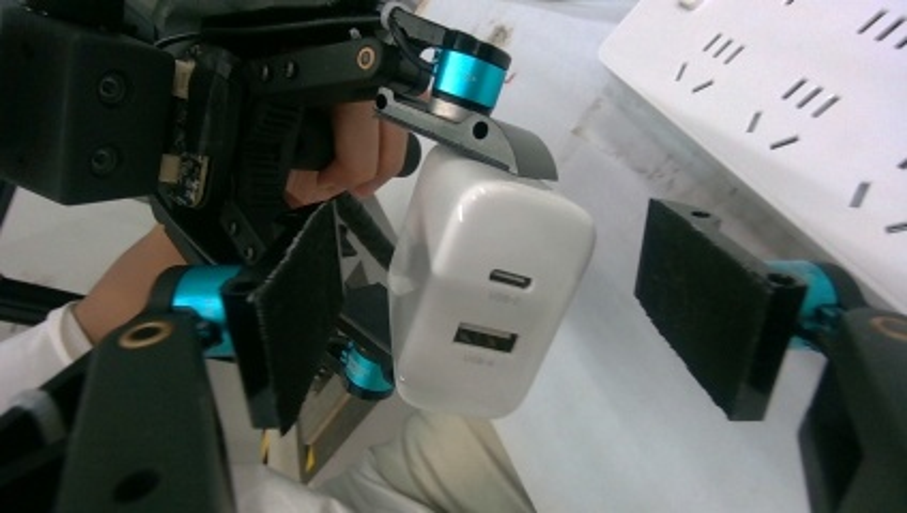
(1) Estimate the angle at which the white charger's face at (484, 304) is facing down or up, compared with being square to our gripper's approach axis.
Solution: Down by 3 degrees
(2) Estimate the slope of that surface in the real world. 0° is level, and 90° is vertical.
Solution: 68 degrees
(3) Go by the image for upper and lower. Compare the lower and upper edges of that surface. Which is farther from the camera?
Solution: The lower edge
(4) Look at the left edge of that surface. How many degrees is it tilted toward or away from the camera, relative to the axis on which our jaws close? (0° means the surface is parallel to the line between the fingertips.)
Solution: Toward the camera by 3 degrees
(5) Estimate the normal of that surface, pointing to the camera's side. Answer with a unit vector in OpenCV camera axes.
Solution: x=0.05, y=0.36, z=-0.93
